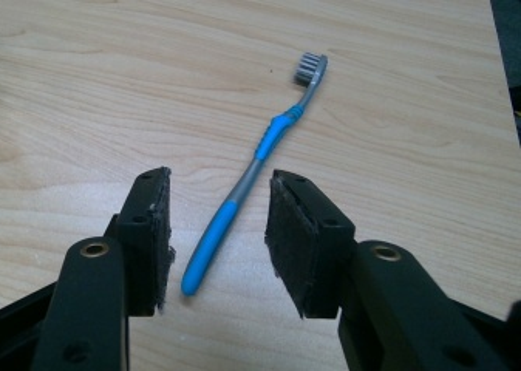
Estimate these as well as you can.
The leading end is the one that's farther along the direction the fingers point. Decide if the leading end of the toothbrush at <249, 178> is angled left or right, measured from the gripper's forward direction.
Right
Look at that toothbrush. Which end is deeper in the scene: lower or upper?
The upper end
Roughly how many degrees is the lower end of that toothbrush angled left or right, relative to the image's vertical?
Left by 33°
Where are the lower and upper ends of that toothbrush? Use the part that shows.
<178, 290> and <326, 57>
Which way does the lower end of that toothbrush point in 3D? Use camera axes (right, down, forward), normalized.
[-0.42, 0.71, -0.56]
